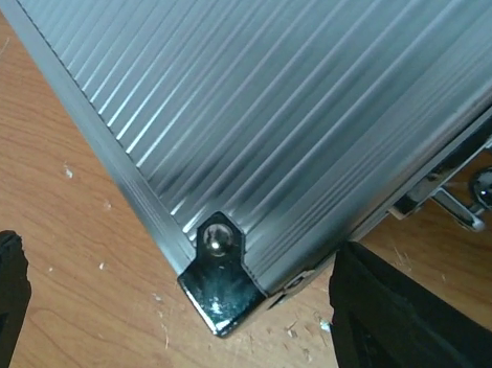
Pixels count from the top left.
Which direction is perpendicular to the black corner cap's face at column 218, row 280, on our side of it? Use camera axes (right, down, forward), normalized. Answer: x=-0.21, y=0.05, z=-0.98
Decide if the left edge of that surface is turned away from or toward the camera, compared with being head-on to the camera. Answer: away from the camera
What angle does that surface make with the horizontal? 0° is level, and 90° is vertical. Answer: 14 degrees
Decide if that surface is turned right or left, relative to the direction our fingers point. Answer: left
